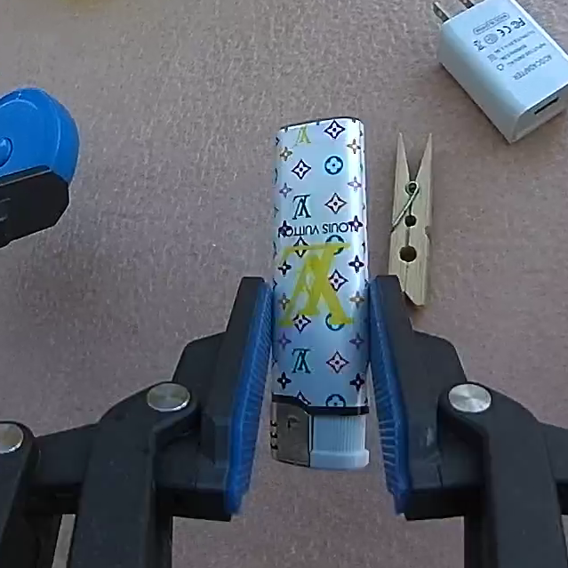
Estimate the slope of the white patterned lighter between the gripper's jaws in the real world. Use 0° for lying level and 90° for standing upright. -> 4°
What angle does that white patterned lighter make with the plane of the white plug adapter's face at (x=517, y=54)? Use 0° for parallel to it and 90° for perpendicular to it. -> 4°
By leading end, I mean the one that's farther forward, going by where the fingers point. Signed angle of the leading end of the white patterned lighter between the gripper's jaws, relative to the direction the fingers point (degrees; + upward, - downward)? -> 53
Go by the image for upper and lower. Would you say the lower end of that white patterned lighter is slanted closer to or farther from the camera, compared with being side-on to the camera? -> Closer
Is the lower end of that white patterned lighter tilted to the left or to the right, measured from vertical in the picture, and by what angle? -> 0°
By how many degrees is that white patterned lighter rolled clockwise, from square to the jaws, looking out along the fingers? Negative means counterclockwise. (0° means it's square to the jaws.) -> -1
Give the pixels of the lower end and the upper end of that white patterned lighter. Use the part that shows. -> (x=320, y=469) and (x=317, y=117)
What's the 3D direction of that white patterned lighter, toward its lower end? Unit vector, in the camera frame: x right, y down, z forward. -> [-0.01, 0.99, -0.16]
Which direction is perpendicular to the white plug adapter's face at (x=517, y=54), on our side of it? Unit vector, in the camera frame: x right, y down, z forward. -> [-0.22, -0.22, -0.95]
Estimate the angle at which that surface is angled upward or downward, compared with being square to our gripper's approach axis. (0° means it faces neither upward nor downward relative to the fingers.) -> Up by 41°
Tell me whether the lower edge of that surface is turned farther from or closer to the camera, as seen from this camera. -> Closer
